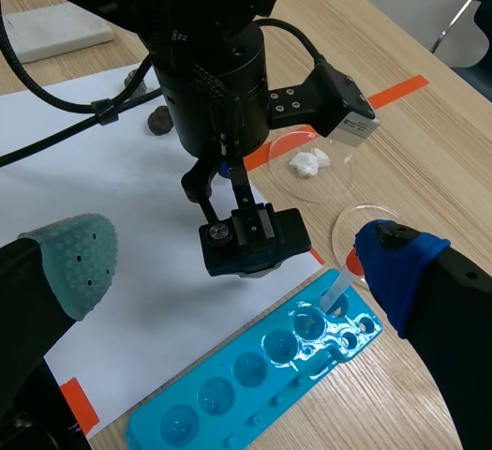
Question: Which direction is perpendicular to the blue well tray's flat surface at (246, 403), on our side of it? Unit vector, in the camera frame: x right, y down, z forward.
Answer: x=0.20, y=-0.41, z=-0.89

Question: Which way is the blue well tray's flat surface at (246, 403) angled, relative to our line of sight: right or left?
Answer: Right

